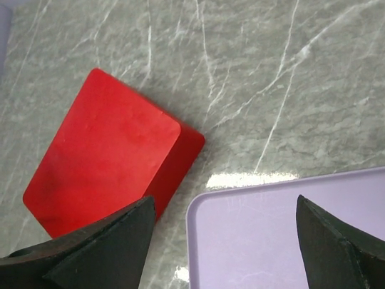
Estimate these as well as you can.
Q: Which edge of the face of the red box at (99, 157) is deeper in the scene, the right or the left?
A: Left
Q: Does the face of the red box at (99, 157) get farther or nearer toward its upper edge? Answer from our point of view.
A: Farther
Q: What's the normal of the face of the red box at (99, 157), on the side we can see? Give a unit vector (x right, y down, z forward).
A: (-0.50, -0.21, -0.84)
